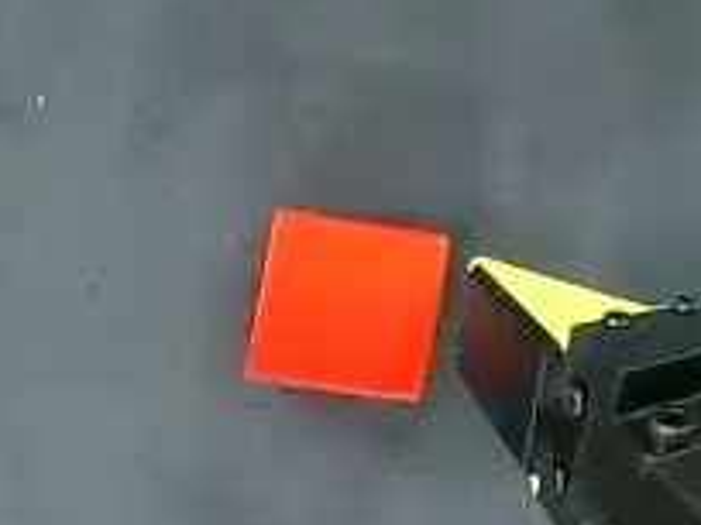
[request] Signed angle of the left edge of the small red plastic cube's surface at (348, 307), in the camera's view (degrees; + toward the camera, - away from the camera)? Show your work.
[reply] Normal (right, down, forward): (0.07, 0.02, -1.00)
Result: 4
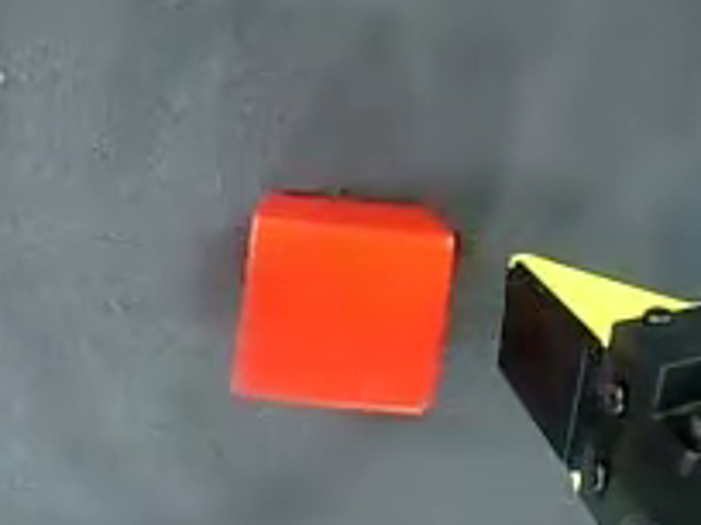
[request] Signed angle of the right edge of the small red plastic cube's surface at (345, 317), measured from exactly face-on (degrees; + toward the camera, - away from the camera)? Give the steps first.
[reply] Normal (right, down, forward): (0.01, 0.19, -0.98)
Result: 0
